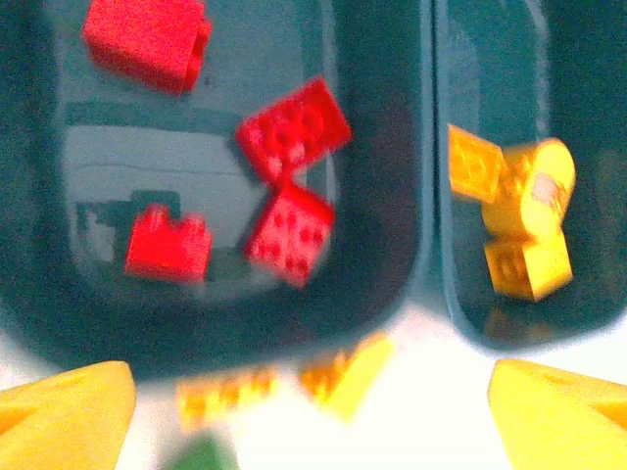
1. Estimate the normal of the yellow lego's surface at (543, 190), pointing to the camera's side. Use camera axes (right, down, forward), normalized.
(0.36, 0.03, -0.93)
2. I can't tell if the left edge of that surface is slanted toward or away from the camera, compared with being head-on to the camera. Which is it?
Toward the camera.
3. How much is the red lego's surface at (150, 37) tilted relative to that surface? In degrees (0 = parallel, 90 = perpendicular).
4 degrees.
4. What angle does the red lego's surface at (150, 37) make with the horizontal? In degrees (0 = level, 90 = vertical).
0 degrees.
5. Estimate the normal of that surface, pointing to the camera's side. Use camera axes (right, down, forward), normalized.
(0.41, 0.06, -0.91)
